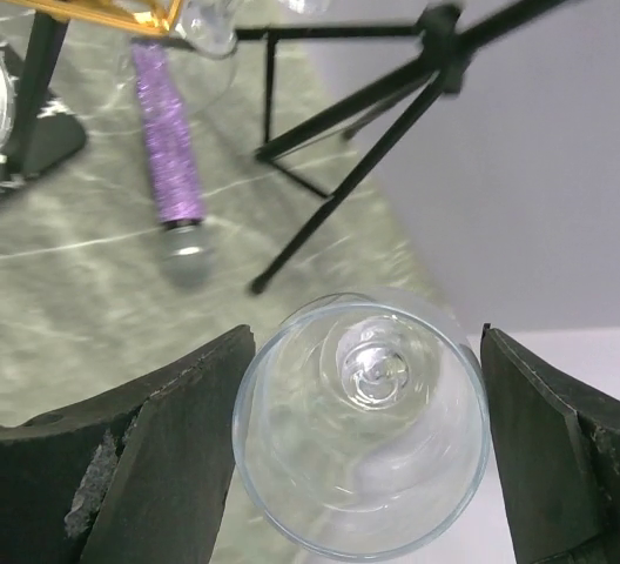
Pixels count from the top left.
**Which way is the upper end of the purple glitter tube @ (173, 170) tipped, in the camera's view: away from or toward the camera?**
Away from the camera.

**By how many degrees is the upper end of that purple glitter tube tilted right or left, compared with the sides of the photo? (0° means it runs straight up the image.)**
10° left.

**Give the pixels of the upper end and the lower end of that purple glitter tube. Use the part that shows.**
(150, 40) and (193, 285)

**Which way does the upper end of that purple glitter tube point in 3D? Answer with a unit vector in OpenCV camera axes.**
[-0.20, -0.98, 0.10]

